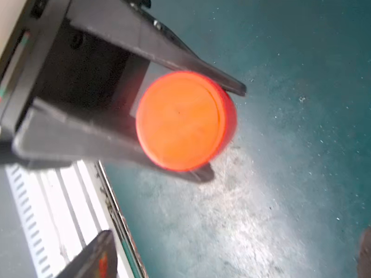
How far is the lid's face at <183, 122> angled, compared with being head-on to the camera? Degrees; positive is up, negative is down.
6
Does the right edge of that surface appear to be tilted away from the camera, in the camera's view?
no
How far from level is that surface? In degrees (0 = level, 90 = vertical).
17°
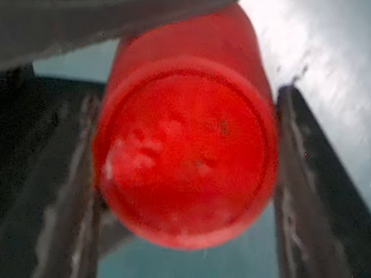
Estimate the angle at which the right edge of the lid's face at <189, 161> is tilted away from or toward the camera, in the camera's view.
toward the camera by 3°
